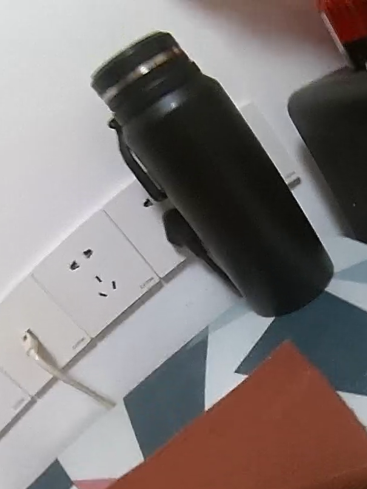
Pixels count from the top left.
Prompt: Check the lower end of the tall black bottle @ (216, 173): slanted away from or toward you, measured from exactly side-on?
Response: away from me

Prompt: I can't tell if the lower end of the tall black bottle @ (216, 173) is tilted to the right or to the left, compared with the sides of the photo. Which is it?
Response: to the right

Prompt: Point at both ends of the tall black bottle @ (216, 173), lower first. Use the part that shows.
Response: (306, 303) and (121, 51)

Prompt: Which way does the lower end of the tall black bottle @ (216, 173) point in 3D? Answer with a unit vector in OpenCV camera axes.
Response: x=0.60, y=0.76, z=0.27

